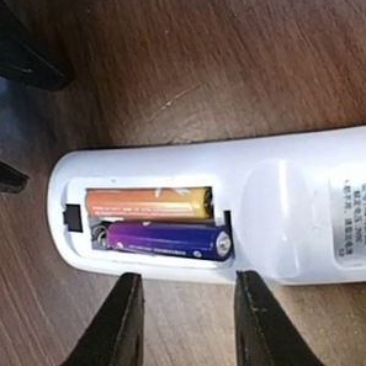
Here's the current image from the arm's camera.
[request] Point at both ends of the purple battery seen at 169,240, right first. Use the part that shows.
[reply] 232,244 and 107,234
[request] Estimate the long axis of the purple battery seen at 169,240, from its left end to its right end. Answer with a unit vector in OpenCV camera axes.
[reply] [0.88, 0.00, -0.48]
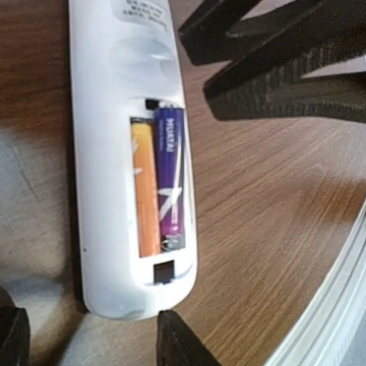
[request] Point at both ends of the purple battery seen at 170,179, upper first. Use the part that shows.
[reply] 167,107 and 170,251
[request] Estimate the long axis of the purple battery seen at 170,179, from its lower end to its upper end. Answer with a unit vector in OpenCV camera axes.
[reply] [-0.02, -1.00, -0.04]
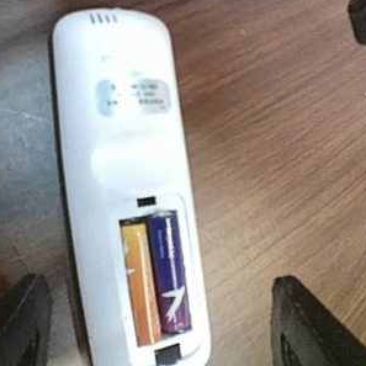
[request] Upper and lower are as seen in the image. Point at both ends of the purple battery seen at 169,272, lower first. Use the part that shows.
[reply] 177,333 and 162,211
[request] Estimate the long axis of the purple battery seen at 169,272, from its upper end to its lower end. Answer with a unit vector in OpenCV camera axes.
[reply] [0.12, 0.99, 0.08]
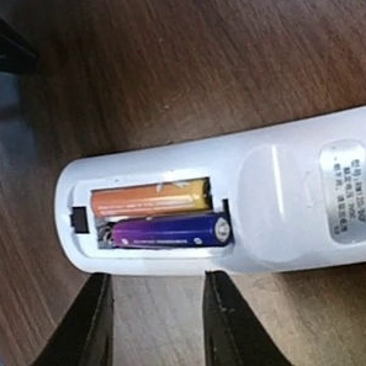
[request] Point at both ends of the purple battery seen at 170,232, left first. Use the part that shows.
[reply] 108,233 and 230,229
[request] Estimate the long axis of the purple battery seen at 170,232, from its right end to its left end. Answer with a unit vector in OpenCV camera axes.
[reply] [-0.87, 0.09, 0.49]
